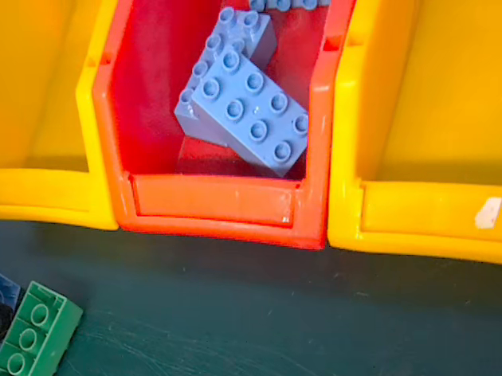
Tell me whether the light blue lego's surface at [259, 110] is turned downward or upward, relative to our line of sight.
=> Upward.
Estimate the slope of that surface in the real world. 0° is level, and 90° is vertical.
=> 13°.
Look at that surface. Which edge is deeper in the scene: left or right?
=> The left edge.
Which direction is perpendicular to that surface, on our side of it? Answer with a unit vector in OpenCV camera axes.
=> (-0.23, -0.33, -0.92)
